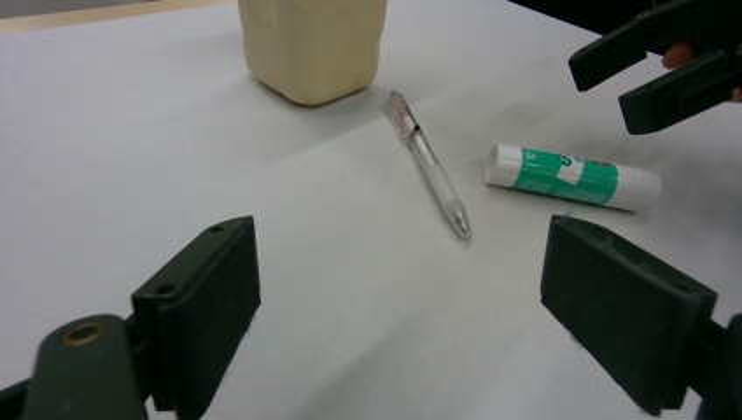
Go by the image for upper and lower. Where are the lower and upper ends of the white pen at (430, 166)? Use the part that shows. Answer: (470, 238) and (389, 94)
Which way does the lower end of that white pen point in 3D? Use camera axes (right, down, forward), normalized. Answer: (0.25, 0.70, -0.67)
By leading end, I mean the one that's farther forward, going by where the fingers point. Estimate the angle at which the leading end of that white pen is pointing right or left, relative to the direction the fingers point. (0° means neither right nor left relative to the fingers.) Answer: 16 degrees left
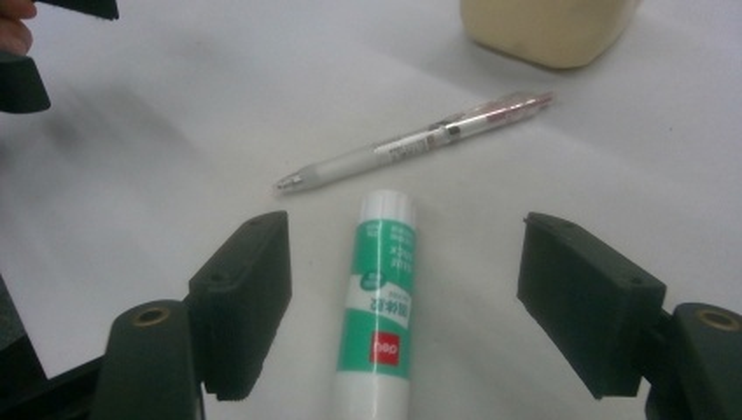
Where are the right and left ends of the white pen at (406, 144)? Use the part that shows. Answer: (552, 95) and (275, 190)
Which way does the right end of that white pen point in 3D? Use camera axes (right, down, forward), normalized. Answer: (0.94, -0.33, 0.04)
